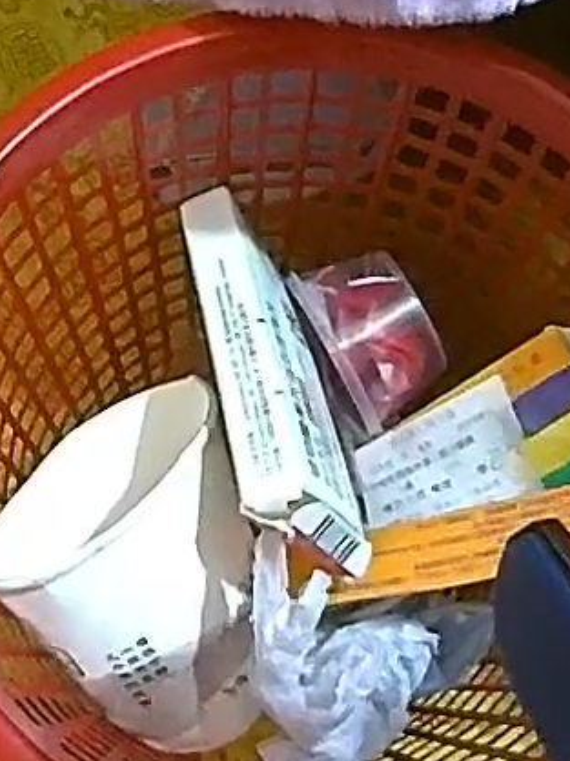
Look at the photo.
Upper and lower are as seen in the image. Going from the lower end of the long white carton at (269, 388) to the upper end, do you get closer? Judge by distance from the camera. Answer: No.
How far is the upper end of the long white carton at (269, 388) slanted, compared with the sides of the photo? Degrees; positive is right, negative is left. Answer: -19
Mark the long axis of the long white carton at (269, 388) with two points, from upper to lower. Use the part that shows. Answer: (200, 191) and (334, 586)
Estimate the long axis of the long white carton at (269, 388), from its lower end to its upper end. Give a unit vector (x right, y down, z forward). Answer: [-0.29, -0.83, 0.48]
